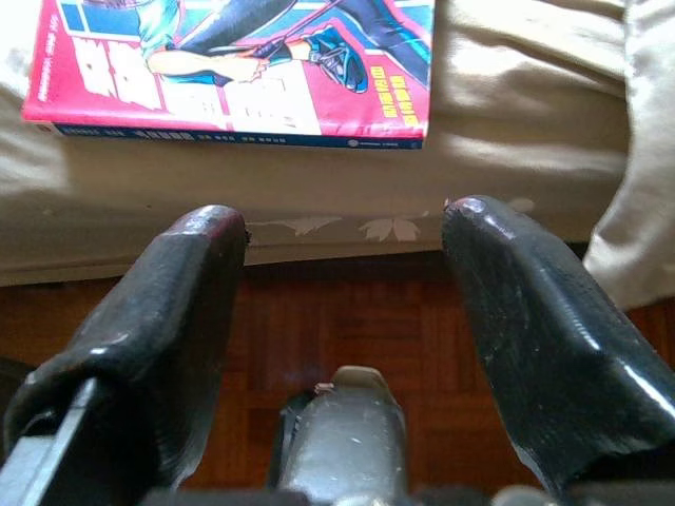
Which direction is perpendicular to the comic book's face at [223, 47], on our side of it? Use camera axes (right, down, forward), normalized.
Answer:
[-0.03, -0.09, -1.00]
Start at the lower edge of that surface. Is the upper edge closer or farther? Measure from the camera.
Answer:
Farther
